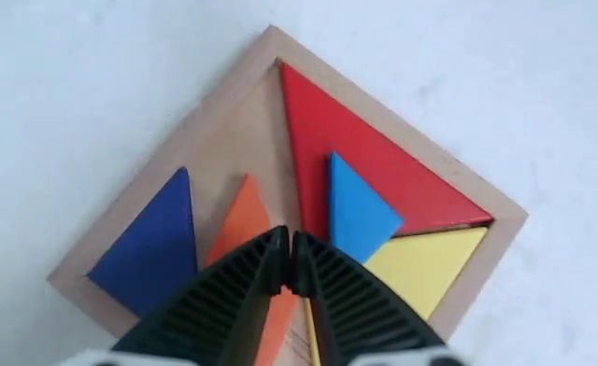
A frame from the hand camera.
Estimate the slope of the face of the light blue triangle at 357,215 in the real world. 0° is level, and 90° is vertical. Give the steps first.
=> Normal (right, down, forward): [0.14, -0.16, -0.98]
Up: [0.09, -0.14, -0.99]
Result: 4°
